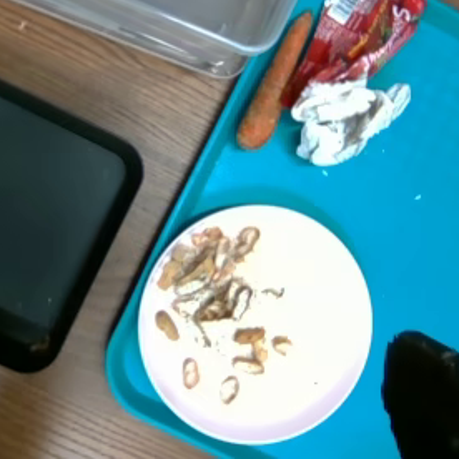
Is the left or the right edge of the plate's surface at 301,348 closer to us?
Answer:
left
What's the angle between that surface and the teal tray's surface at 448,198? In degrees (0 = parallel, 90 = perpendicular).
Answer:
3 degrees
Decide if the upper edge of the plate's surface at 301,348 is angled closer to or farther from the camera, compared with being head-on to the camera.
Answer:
closer
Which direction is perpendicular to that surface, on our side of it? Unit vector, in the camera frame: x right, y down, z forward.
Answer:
(0.23, 0.13, -0.96)
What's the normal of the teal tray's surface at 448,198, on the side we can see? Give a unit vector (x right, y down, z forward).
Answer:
(0.25, 0.10, -0.96)
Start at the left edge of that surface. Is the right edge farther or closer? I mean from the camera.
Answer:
farther
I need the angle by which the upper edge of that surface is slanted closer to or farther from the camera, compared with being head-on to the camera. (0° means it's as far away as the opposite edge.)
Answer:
2 degrees closer
